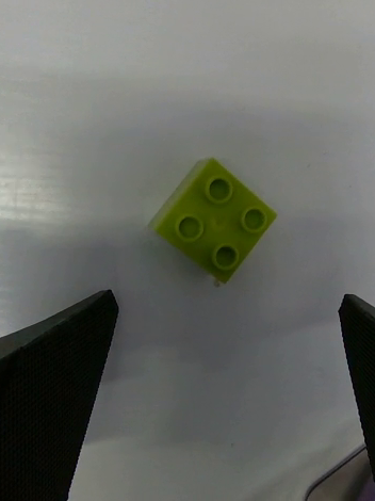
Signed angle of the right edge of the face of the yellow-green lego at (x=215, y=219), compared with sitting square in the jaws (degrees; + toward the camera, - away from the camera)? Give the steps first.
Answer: Normal (right, down, forward): [0.16, 0.17, -0.97]
Line between the fingertips: [0.99, 0.01, -0.14]
Result: -17
